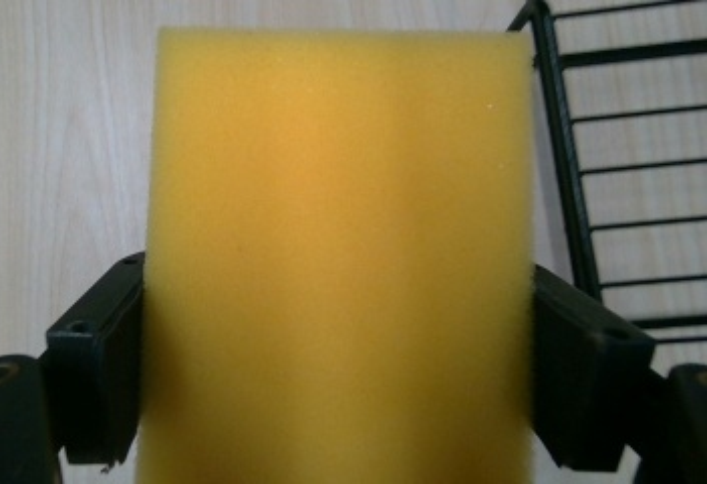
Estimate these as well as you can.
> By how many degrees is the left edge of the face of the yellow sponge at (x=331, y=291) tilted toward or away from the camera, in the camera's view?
8 deg toward
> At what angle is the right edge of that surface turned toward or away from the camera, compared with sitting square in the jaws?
1 deg away
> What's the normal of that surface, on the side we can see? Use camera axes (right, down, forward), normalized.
(0.19, 0.03, -0.98)
